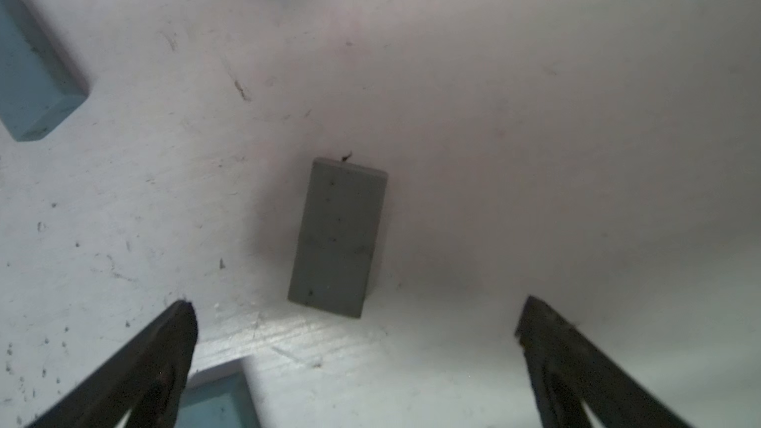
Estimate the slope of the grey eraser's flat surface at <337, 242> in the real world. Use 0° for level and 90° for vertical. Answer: 3 degrees
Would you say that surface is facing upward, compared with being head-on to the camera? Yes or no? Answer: no
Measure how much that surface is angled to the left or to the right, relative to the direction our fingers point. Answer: 1 degree left
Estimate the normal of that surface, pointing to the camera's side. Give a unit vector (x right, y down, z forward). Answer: [0.04, 0.21, -0.98]
